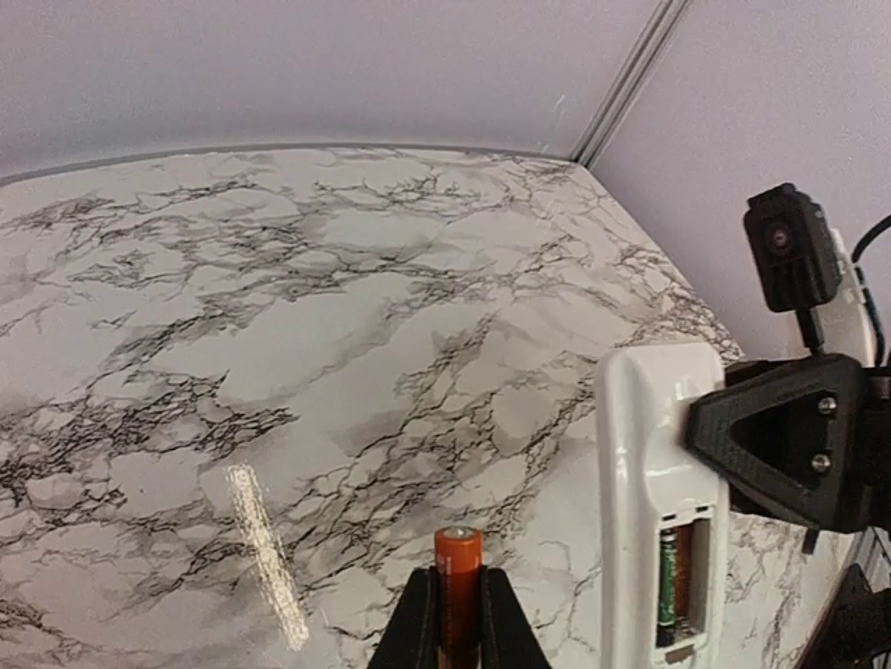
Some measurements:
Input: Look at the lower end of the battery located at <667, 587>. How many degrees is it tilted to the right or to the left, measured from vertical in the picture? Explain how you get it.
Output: Ends: lower <664, 646>; upper <668, 529>
Result: 2° left
